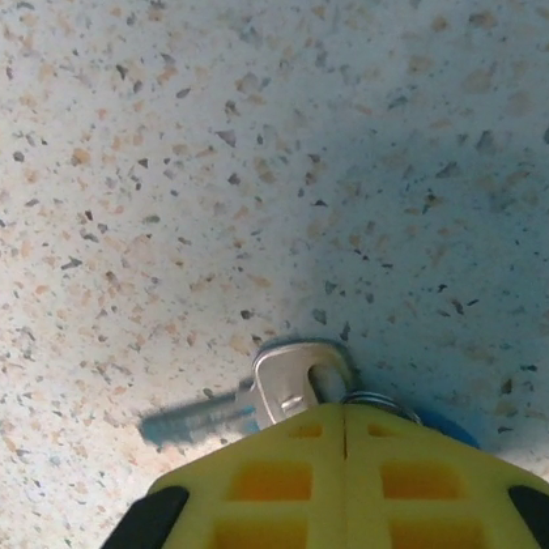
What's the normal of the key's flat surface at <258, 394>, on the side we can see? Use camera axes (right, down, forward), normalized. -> (-0.37, 0.37, -0.85)
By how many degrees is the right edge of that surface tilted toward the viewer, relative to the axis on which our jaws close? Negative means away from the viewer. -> 15
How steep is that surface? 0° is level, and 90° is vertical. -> 0°
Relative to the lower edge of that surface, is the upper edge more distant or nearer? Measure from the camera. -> nearer
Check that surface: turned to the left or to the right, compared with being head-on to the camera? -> left
